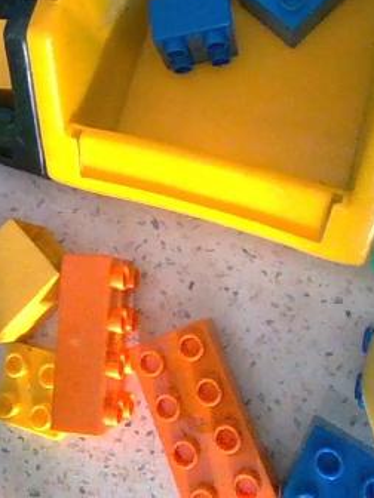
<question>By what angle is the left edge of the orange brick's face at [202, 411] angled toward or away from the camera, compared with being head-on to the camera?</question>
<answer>8° away from the camera.</answer>
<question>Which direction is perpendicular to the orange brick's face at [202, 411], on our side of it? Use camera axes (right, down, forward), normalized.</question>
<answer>x=-0.15, y=-0.10, z=-0.98</answer>
